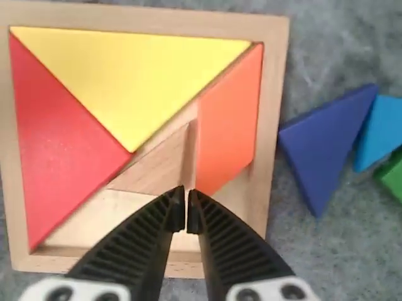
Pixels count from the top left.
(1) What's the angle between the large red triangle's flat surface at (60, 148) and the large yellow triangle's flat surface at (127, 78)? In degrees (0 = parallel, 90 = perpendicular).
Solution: 1°
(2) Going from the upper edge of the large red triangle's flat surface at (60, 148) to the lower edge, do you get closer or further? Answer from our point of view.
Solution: further
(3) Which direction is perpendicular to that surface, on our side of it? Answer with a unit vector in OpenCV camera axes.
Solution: x=-0.01, y=0.24, z=-0.97
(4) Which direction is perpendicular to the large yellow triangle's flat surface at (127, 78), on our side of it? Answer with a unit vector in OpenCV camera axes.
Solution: x=0.02, y=0.23, z=-0.97
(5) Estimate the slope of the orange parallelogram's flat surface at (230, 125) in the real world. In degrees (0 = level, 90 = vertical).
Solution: 1°
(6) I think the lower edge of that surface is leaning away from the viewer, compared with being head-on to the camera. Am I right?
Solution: yes
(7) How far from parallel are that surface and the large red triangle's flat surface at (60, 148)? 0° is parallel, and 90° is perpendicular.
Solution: 2°
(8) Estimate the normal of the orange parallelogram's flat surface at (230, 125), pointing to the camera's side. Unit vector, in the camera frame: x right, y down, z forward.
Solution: x=0.02, y=0.26, z=-0.96
